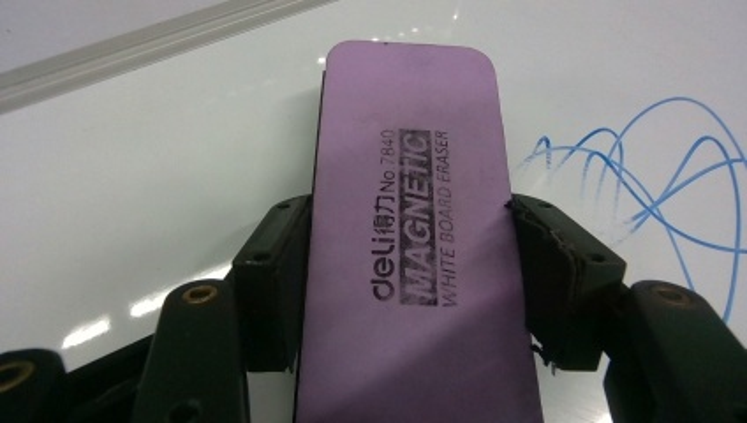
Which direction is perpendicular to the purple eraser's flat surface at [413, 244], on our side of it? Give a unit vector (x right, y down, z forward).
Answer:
x=0.05, y=-0.38, z=-0.92
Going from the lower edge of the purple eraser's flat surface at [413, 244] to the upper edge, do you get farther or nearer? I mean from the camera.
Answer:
Farther
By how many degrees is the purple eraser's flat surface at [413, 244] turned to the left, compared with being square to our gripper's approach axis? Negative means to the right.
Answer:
-3
